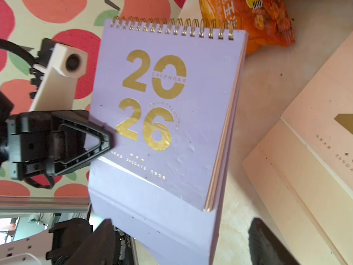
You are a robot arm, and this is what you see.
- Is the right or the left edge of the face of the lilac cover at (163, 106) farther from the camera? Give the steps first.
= Normal (right, down, forward): x=-0.45, y=0.09, z=-0.89
Result: Left
